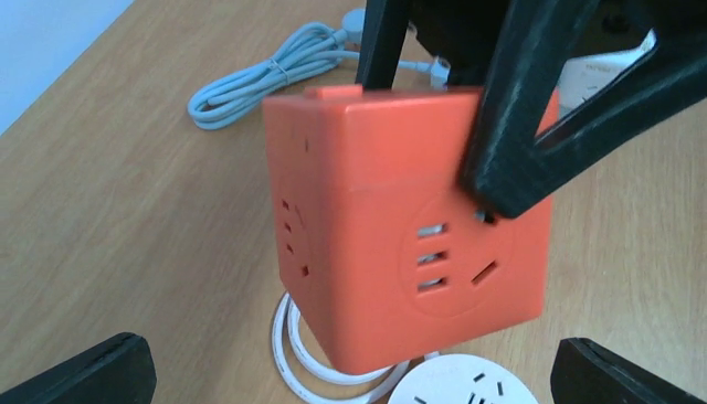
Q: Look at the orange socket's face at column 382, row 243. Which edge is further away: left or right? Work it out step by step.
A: Normal (right, down, forward): (0.36, 0.25, -0.90)
Result: right
